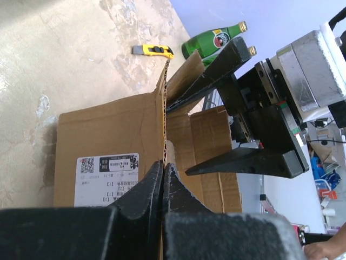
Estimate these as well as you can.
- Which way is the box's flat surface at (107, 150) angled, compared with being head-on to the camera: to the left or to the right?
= To the left
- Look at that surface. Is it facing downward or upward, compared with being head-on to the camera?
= Upward
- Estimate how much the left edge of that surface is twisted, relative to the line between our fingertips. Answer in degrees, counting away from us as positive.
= 26
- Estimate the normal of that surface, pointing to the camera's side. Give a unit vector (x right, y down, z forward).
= [-0.44, -0.29, -0.85]
